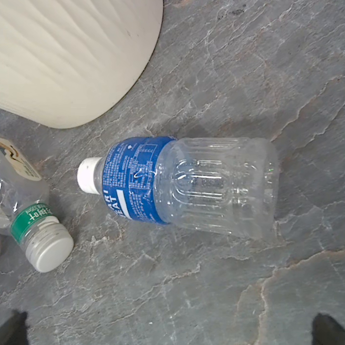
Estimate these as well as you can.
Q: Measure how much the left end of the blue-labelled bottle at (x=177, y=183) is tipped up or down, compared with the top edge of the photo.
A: up by 2°
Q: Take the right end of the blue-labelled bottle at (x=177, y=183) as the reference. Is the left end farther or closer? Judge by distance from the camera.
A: farther
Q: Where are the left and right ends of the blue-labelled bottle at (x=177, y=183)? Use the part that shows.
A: (x=77, y=179) and (x=279, y=186)
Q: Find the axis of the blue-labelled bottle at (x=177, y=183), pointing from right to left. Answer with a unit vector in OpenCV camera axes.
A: [-0.89, -0.02, 0.45]
